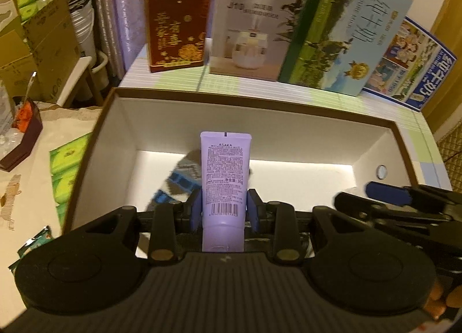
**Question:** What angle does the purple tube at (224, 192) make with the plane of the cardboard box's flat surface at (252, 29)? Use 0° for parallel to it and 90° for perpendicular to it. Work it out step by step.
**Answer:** Ends: upper (226, 132); lower (222, 252)
Axis, lower to upper (right, down, forward): [0.02, -0.92, 0.39]
Other normal: [-0.01, 0.89, -0.46]
Result: 85 deg.

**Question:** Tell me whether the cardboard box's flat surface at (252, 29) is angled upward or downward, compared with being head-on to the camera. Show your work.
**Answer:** Normal (right, down, forward): [-0.01, 0.89, -0.46]
Result: Down.

